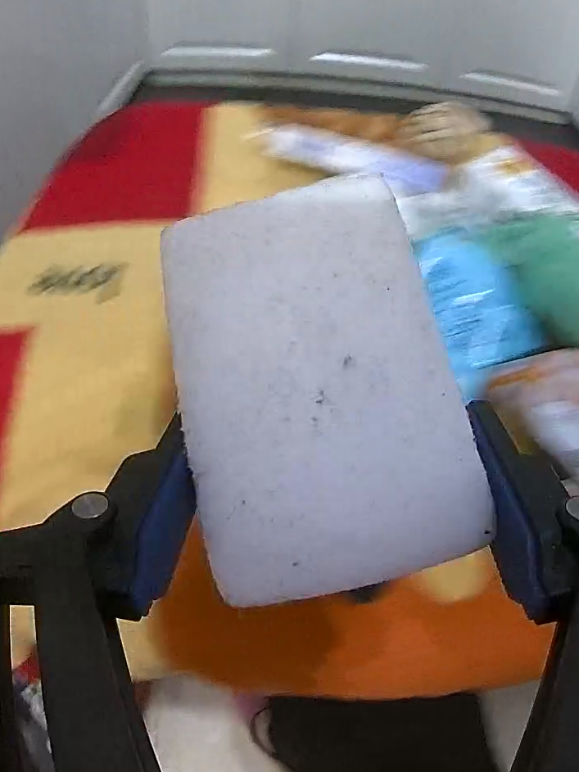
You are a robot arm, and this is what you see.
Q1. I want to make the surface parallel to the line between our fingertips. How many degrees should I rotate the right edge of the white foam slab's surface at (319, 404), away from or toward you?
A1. turn it 3 degrees away from me

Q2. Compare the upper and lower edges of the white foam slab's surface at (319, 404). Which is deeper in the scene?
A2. upper

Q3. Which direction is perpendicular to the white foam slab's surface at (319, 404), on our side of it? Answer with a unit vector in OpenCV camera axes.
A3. [-0.13, -0.23, -0.96]

